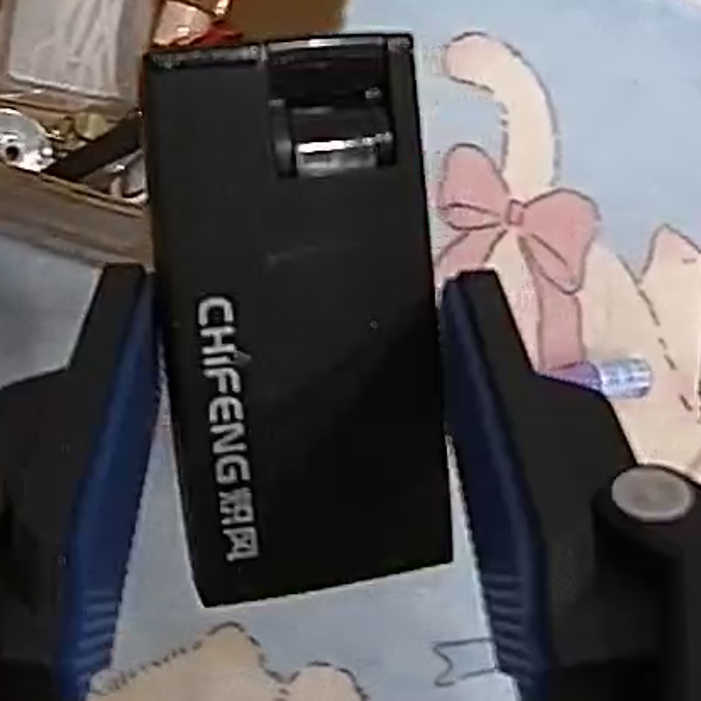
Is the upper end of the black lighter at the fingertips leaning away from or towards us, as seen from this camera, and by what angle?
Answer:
towards by 12°
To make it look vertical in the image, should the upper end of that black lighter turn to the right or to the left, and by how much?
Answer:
turn it right by 5°
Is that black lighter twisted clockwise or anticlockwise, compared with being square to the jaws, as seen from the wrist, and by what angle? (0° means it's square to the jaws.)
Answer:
anticlockwise by 5°
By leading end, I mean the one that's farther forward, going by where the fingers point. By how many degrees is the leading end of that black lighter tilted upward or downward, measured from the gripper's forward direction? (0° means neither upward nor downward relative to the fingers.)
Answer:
up by 70°
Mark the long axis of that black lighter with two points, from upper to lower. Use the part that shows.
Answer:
<277, 39> and <323, 599>
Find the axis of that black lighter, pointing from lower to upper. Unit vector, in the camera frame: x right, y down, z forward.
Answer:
(-0.08, -0.97, -0.23)
